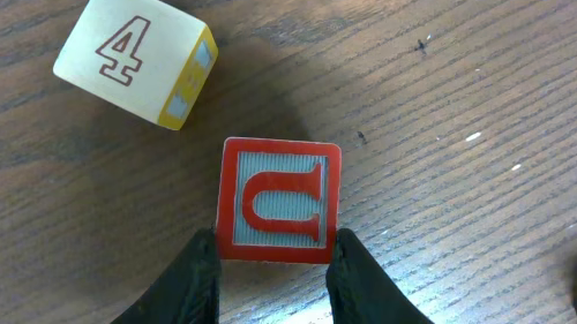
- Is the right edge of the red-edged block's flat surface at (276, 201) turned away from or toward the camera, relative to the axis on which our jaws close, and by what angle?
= 1 degree away from the camera
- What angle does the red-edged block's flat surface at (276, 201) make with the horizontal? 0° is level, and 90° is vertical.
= 2 degrees
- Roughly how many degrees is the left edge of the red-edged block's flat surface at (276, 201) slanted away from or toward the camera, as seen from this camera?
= 2 degrees toward the camera
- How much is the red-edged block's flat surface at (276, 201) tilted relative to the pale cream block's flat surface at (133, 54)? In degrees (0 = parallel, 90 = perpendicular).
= 2 degrees
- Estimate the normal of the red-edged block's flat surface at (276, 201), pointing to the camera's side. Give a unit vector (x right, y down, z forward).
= x=0.06, y=-0.01, z=-1.00
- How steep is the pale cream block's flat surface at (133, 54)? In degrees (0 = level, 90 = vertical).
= 0 degrees
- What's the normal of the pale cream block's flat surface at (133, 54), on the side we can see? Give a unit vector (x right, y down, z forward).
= x=0.07, y=0.02, z=-1.00
